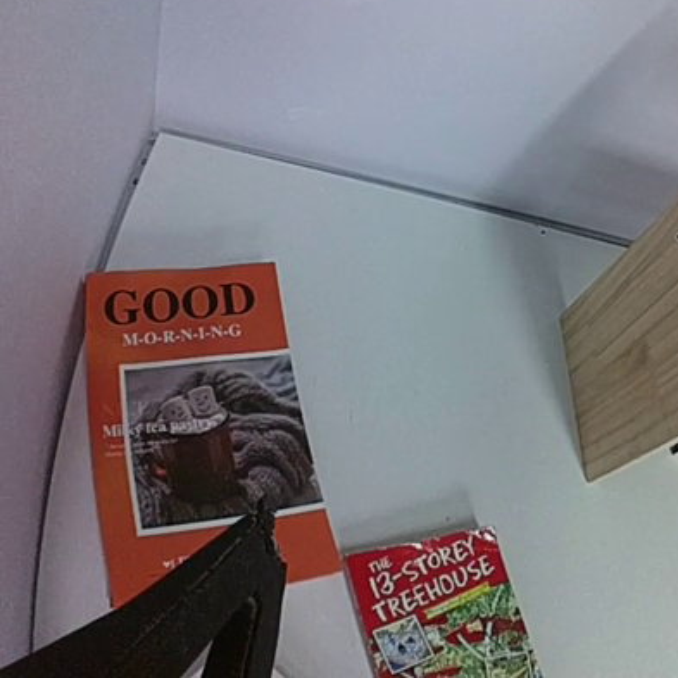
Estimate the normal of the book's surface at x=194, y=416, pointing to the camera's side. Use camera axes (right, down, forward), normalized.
(0.17, -0.45, -0.88)
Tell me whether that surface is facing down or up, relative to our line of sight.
up
